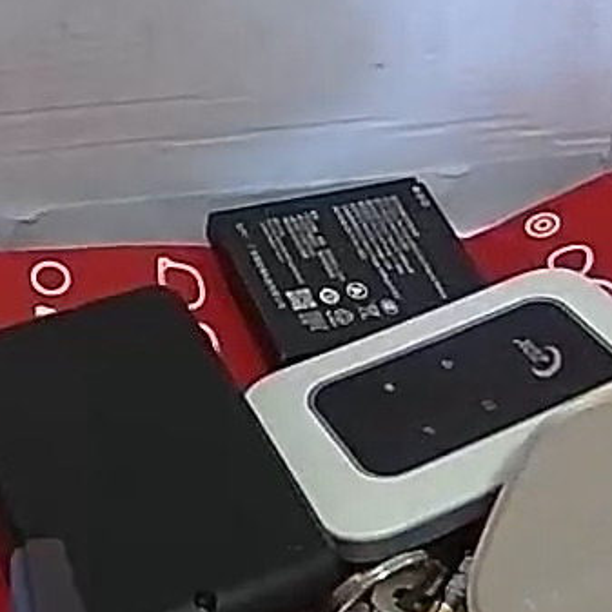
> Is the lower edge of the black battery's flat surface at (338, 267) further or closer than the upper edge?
closer
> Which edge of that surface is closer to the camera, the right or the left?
left
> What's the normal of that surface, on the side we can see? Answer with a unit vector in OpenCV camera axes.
[0.18, -0.68, -0.71]
